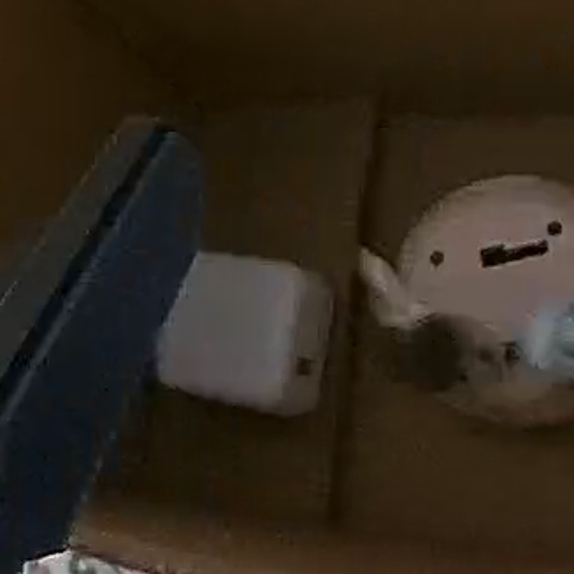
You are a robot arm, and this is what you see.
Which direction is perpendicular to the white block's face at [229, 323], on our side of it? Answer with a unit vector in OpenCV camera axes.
[-0.36, -0.24, -0.90]
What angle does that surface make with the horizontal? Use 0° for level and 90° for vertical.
2°
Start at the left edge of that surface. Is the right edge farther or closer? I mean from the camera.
closer
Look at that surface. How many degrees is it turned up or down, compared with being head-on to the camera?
13° up
